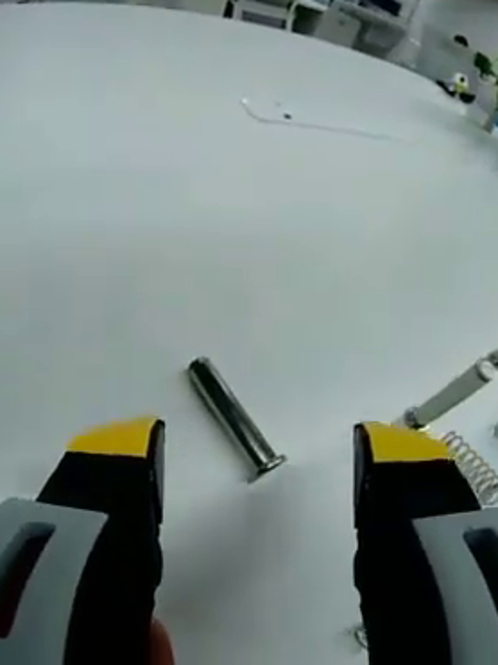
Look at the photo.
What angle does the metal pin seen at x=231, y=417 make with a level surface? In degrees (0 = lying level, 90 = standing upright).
1 degree
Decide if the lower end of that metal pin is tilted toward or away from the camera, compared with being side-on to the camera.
Toward
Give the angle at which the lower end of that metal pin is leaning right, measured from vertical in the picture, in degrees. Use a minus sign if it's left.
37
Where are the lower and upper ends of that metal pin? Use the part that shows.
x=272, y=470 and x=193, y=362
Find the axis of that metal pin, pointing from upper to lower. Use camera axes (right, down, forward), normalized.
x=0.58, y=0.76, z=-0.29
